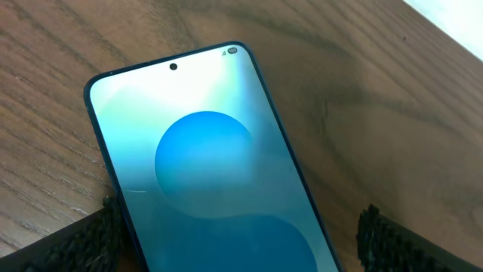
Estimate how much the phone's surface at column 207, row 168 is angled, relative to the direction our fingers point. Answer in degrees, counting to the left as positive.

-17

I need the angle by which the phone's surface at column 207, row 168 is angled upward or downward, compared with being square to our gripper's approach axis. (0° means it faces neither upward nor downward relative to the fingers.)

Up by 38 degrees.

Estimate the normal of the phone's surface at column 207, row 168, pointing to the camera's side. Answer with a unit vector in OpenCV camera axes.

x=0.23, y=-0.19, z=-0.95

